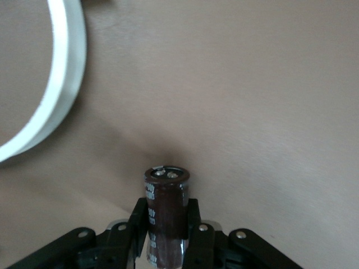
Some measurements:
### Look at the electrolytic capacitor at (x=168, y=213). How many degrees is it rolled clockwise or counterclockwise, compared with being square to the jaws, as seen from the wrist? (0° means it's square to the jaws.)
2 deg clockwise

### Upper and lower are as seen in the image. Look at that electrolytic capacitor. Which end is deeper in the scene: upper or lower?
The lower end

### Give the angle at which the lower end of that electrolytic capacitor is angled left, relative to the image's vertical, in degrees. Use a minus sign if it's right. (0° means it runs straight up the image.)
1

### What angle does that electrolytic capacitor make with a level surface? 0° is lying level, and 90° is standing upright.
3 deg

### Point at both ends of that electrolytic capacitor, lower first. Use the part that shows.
(x=167, y=268) and (x=168, y=166)

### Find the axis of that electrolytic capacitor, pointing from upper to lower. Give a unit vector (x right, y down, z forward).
(-0.02, 0.99, 0.15)

